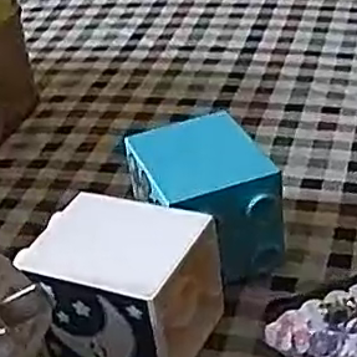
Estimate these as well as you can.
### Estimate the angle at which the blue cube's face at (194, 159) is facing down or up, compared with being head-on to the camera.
57 deg up

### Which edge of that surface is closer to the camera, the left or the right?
Right

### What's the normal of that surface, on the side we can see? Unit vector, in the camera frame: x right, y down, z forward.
(-0.11, -0.82, -0.55)

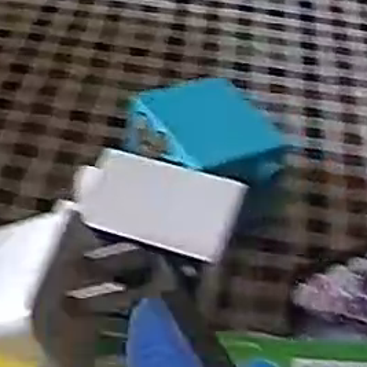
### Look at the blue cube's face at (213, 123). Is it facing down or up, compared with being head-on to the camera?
Up

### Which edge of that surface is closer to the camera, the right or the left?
Left

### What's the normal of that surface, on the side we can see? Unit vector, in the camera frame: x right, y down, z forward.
(0.12, -0.77, -0.62)

